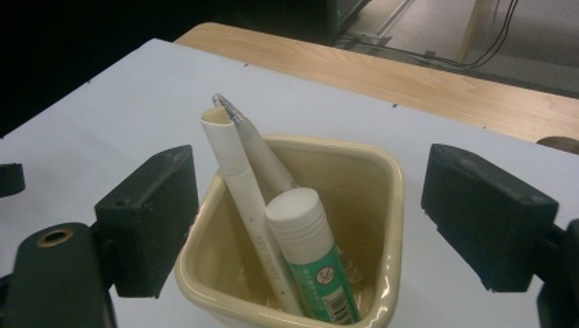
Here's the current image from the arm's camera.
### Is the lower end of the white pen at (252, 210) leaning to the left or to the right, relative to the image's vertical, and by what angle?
Right by 21°.

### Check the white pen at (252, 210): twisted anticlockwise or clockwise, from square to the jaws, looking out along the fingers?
Anticlockwise.

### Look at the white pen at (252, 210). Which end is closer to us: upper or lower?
Upper.

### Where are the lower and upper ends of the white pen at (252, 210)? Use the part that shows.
(294, 319) and (212, 108)

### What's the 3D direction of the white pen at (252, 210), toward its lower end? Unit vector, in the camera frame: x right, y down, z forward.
x=0.28, y=0.89, z=0.35

